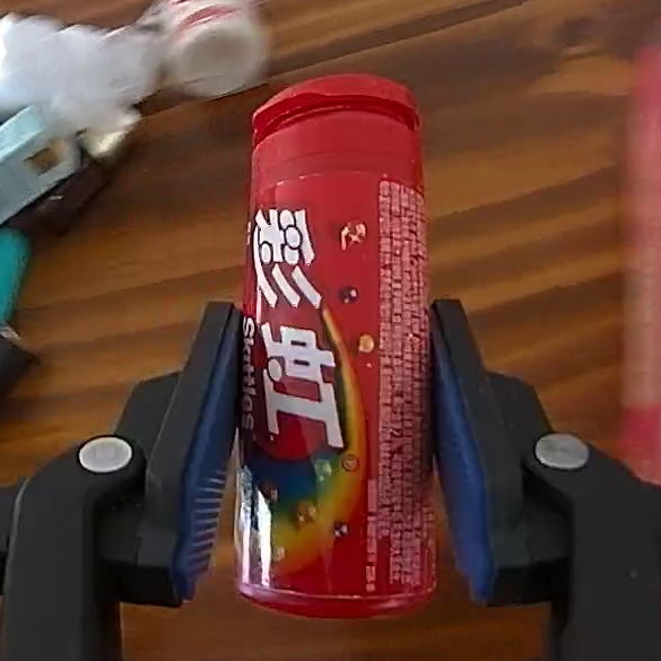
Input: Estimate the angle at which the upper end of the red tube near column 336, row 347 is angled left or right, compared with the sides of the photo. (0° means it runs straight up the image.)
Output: 1° right
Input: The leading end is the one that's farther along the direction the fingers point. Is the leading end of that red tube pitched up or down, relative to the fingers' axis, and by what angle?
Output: 50° up
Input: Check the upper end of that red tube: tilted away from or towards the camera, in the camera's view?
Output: away from the camera
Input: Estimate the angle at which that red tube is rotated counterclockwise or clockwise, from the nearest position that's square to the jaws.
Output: 1° clockwise
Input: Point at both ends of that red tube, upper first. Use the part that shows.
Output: column 340, row 74 and column 331, row 616
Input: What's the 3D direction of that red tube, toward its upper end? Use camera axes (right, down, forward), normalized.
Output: x=0.02, y=-0.98, z=0.17
